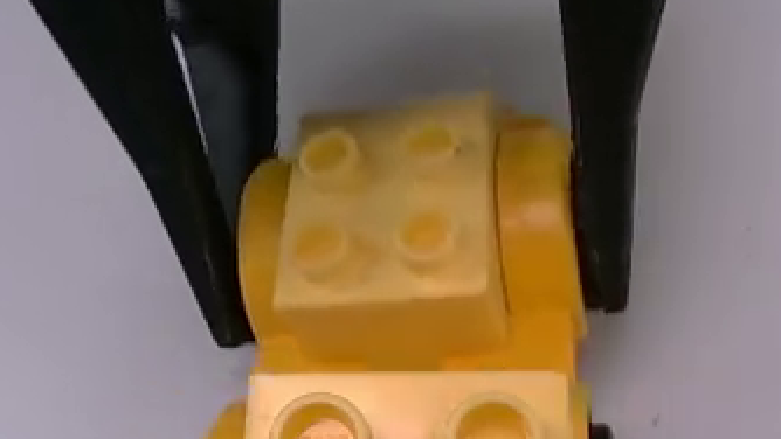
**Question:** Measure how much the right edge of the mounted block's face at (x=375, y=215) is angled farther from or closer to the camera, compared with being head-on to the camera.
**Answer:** closer by 15°

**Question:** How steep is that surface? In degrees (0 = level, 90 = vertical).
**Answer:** 2°

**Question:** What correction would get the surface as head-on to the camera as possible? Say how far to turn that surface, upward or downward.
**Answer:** turn it down by 35°

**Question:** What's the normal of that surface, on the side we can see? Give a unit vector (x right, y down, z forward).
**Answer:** x=-0.21, y=-0.56, z=-0.80

